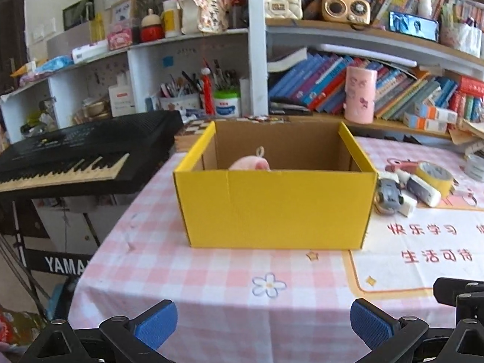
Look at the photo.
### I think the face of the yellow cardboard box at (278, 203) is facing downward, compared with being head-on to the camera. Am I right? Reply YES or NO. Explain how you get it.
Normal (right, down, forward): [-0.11, 0.47, -0.87]
Result: YES

